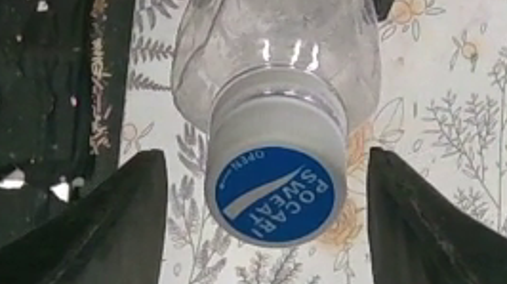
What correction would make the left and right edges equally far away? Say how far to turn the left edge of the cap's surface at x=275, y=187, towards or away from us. Turn it away from us by 2 degrees.
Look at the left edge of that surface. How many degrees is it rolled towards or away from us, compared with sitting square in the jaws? Towards us by 2 degrees.
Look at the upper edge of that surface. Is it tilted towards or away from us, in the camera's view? Towards us.
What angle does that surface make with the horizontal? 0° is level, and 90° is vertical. 25 degrees.
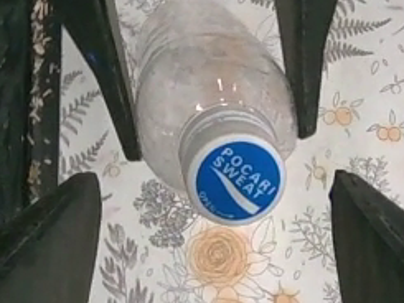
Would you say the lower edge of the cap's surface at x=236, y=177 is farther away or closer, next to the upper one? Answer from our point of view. Farther away.
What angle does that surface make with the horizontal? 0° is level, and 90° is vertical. 26 degrees.
